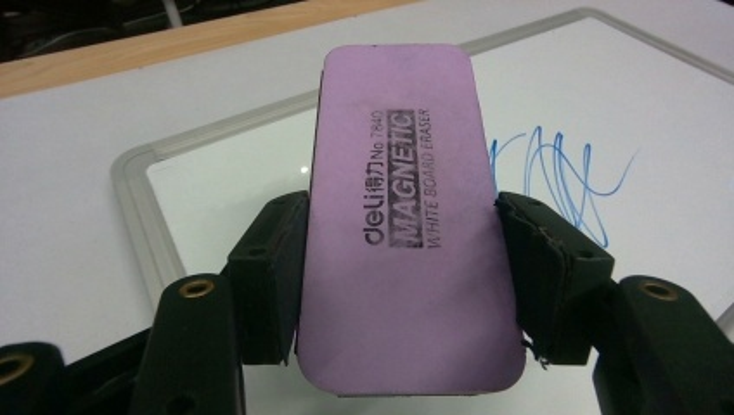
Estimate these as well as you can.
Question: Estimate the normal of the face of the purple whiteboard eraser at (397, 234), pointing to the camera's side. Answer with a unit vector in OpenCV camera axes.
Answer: [-0.01, -0.42, -0.91]

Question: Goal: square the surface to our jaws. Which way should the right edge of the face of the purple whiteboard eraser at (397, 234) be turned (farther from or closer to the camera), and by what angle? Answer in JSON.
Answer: {"turn": "farther", "degrees": 1}

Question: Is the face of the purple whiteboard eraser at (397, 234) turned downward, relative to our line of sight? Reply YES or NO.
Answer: NO

